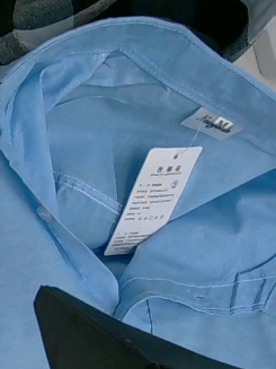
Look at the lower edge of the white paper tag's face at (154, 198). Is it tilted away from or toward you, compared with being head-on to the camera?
away
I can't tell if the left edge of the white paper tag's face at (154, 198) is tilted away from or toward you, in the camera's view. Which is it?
toward
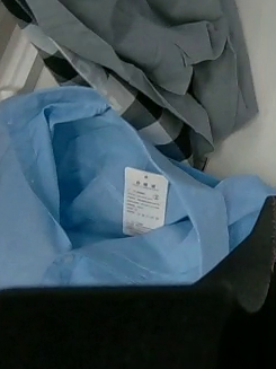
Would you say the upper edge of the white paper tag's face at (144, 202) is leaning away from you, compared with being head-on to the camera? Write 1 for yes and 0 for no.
0
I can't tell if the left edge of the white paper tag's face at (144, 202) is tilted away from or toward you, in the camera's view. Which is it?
away
